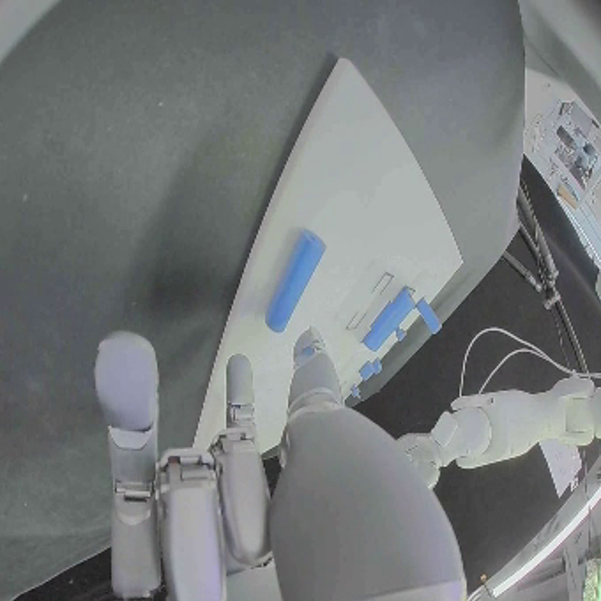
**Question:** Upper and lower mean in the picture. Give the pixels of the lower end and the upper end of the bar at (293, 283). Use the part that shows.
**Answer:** (272, 329) and (316, 236)

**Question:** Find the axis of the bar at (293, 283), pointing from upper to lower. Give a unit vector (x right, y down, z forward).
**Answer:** x=-0.47, y=0.76, z=0.45

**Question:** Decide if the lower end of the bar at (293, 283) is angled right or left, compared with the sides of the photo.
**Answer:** Left

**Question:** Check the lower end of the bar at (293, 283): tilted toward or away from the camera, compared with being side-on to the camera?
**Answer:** Away from the camera

